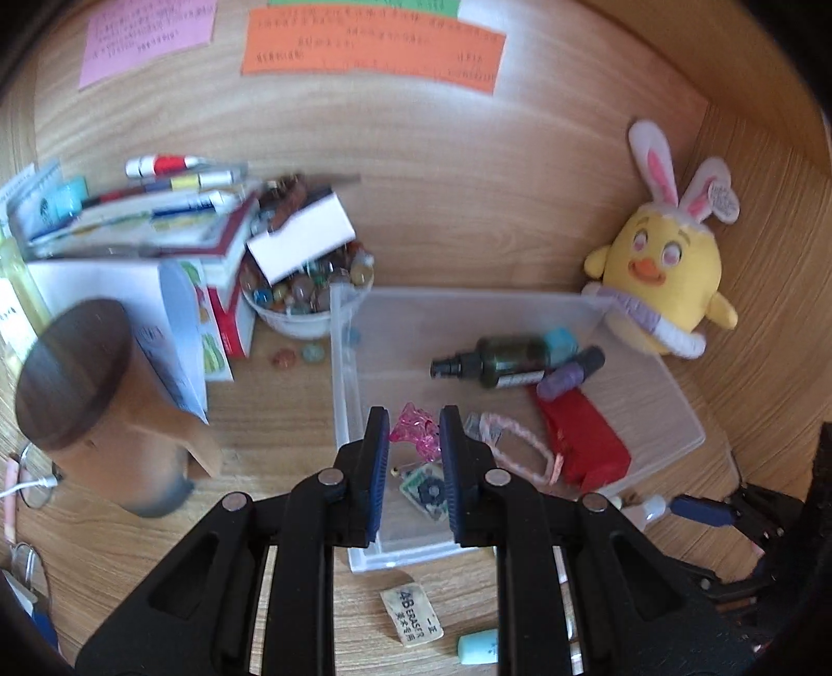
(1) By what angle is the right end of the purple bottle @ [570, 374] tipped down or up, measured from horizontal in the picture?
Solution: Up by 35°
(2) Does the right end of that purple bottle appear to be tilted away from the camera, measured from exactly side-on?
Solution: Yes
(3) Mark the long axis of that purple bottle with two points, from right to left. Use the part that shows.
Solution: [602, 351] and [538, 396]
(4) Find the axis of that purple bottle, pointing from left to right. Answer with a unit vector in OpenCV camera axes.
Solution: [0.87, -0.33, 0.38]
